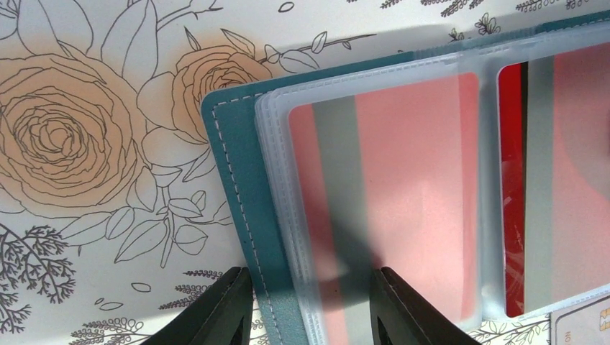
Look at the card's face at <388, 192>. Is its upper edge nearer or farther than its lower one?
nearer
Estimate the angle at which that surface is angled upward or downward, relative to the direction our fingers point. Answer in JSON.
{"direction": "up", "degrees": 8}
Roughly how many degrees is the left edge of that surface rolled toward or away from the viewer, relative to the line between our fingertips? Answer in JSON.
{"direction": "toward", "degrees": 12}
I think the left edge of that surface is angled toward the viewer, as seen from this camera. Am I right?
yes
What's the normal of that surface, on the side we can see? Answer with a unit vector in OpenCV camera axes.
(0.19, 0.29, -0.94)
